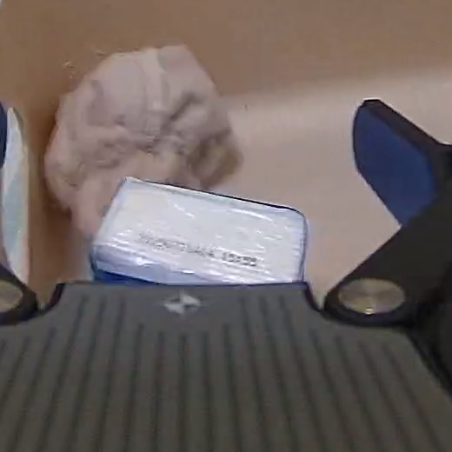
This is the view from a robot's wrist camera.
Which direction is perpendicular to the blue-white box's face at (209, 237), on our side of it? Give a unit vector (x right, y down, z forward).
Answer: [0.02, -0.49, -0.87]
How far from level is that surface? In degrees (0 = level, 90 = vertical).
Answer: 3 degrees
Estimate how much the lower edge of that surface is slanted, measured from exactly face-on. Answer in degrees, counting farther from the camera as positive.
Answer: -28
